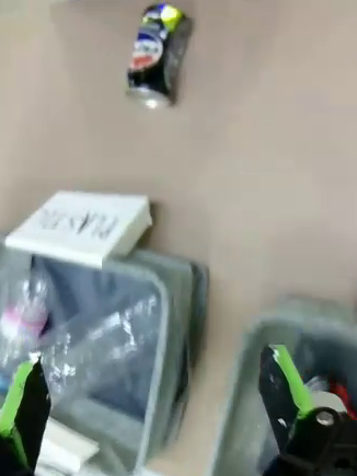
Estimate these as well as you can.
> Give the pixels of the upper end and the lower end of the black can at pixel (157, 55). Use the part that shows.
(171, 5) and (144, 106)
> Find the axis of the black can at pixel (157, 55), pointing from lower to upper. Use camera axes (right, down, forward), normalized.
(0.24, -0.97, -0.05)
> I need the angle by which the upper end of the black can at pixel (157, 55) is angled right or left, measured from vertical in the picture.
right by 15 degrees
